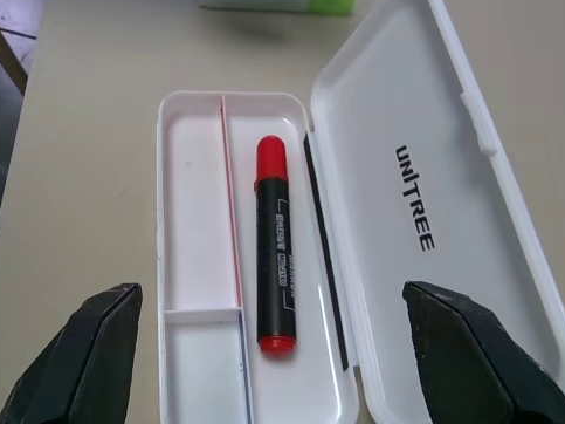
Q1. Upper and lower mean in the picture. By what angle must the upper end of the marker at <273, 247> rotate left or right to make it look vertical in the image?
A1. Turn it 2 deg right.

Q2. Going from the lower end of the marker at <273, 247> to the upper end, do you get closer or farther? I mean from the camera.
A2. Farther.

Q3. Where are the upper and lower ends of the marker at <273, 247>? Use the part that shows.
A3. <270, 136> and <276, 355>

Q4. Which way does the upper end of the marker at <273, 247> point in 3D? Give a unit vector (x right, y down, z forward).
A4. x=-0.04, y=-0.83, z=0.55

